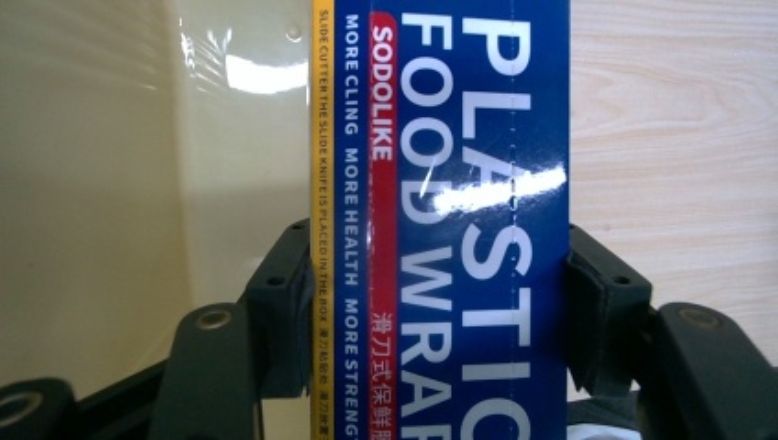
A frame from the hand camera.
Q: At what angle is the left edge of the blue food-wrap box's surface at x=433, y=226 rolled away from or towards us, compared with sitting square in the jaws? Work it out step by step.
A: Normal (right, down, forward): (0.10, 0.00, -1.00)
Line between the fingertips: (1.00, 0.00, 0.00)
Result: 6° towards
